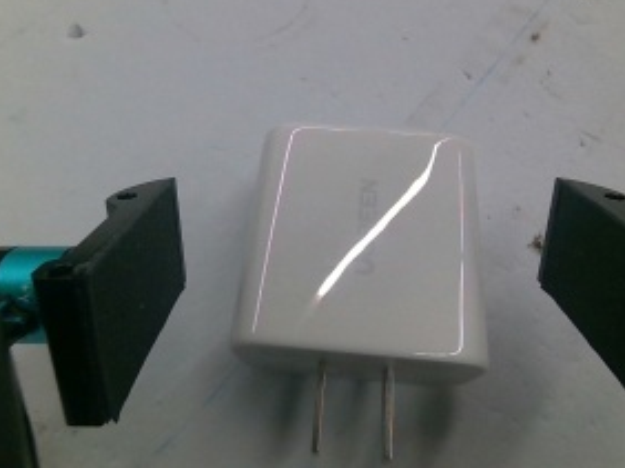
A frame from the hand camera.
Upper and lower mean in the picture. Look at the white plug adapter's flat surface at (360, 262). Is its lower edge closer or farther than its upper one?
Closer
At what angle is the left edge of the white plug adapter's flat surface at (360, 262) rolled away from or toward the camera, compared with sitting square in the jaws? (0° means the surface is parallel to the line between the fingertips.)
0°
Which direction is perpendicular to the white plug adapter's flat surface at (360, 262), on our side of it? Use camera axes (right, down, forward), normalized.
[-0.01, -0.42, -0.91]
